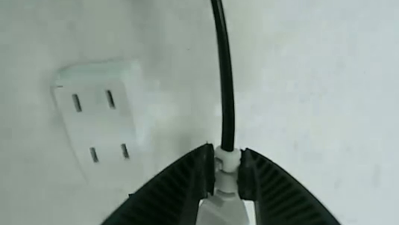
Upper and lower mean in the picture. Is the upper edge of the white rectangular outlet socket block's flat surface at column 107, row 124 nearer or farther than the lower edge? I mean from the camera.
nearer
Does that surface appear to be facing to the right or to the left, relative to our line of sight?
left
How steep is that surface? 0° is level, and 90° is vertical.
1°
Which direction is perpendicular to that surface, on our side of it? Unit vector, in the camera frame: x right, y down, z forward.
(-0.07, 0.31, -0.95)
